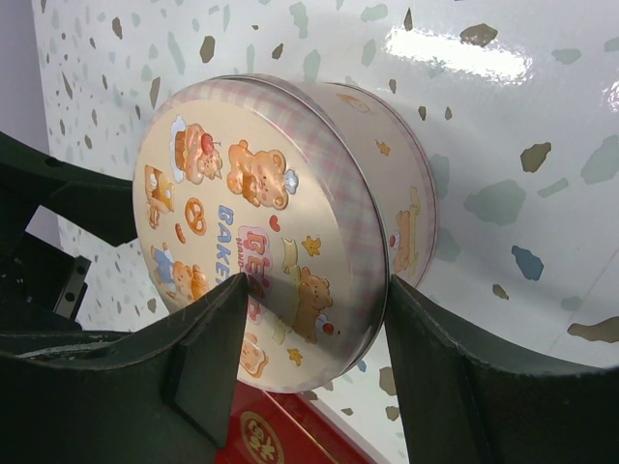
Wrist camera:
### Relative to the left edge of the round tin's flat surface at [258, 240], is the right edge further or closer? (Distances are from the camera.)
Closer

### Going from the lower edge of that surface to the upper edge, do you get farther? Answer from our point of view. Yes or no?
No

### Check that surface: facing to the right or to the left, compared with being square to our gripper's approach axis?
Left

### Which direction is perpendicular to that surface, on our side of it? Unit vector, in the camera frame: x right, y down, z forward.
[-0.59, 0.28, -0.76]

